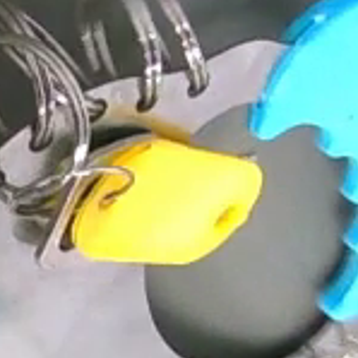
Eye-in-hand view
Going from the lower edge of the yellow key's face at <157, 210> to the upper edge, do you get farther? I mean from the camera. no
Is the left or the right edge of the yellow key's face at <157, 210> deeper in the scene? right
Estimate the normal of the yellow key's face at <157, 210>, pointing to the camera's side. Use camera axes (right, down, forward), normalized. x=0.65, y=0.54, z=-0.54
